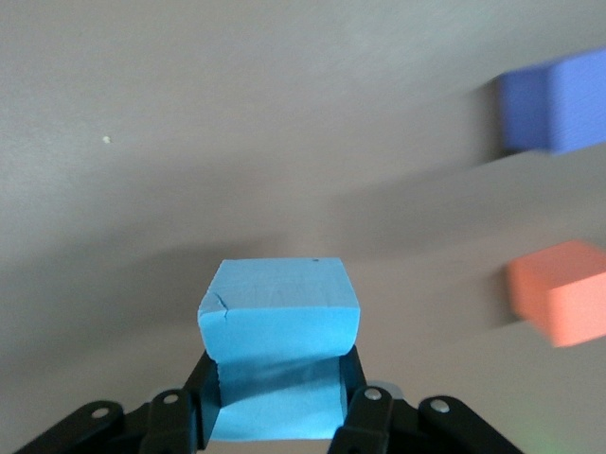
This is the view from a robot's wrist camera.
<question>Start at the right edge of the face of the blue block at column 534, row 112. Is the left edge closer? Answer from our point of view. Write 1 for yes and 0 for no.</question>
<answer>0</answer>
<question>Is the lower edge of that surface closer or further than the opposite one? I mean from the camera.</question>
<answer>Further</answer>
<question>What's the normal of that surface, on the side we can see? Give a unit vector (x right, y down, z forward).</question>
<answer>[-0.97, 0.23, 0.01]</answer>
